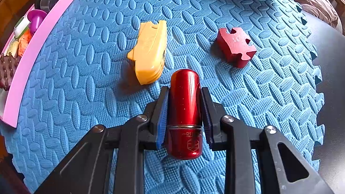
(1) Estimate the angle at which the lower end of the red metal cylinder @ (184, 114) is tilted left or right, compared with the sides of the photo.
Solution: Left by 1 deg.
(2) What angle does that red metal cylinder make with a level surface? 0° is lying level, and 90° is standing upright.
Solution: 5 deg.
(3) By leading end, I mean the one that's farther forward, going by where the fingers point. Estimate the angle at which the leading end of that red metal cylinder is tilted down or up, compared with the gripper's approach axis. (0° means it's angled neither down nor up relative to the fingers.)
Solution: Up by 44 deg.
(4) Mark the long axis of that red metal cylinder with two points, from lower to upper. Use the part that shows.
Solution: (183, 159) and (185, 69)
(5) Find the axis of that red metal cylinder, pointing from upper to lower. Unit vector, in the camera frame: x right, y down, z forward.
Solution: x=-0.05, y=0.97, z=-0.23
